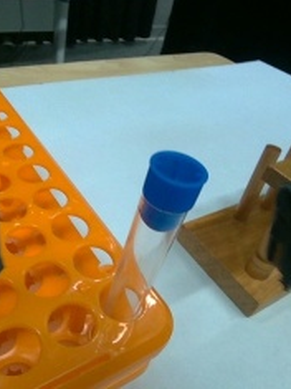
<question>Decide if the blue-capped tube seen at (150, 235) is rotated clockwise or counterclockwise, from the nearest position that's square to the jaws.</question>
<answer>Clockwise</answer>
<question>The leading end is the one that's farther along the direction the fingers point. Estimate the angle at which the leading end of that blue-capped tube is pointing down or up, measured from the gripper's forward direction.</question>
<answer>Down by 65 degrees</answer>
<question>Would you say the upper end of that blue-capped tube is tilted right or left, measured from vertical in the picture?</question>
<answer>Right</answer>
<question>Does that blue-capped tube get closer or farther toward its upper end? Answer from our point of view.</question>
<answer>Closer</answer>
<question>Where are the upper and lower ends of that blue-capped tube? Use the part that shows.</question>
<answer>(184, 154) and (116, 319)</answer>
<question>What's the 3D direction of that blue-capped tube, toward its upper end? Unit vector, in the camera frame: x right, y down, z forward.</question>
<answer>(0.25, -0.72, -0.65)</answer>
